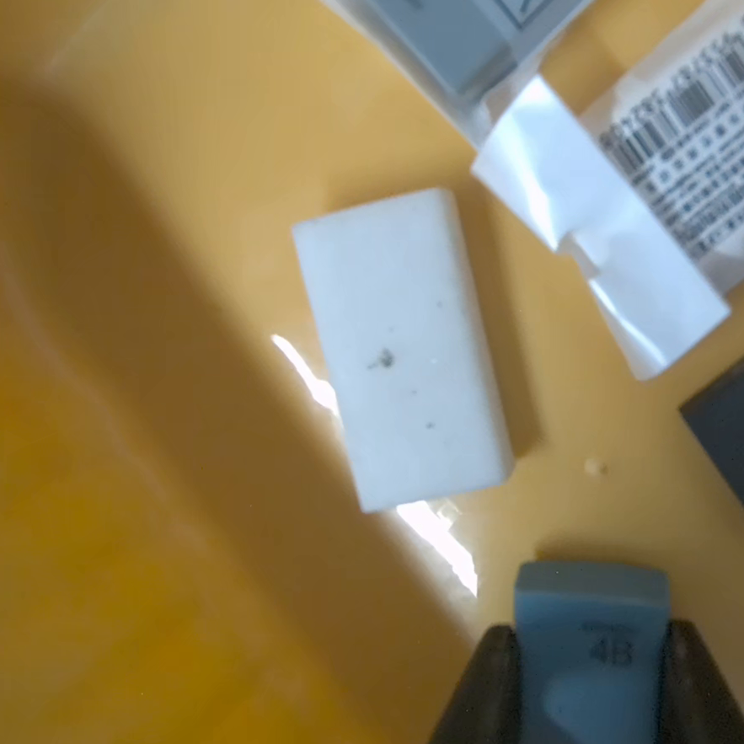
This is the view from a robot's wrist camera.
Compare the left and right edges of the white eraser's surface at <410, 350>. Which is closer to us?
right

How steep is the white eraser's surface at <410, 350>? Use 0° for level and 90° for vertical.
6 degrees

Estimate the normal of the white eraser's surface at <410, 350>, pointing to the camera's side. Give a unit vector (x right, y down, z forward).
[-0.30, 0.17, -0.94]

